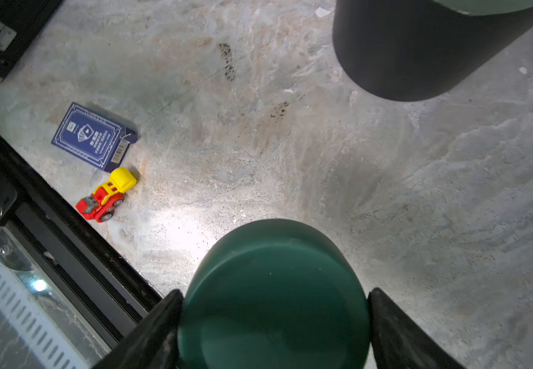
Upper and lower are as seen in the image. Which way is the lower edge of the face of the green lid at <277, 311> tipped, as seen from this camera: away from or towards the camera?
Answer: away
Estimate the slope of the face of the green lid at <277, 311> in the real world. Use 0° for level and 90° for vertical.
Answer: 16°
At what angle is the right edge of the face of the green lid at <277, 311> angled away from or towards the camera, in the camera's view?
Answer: away by 3°
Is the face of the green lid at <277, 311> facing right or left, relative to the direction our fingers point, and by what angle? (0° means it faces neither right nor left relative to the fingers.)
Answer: right by 2°
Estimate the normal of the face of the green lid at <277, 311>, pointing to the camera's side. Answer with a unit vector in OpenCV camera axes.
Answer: (0.00, 0.12, -0.99)
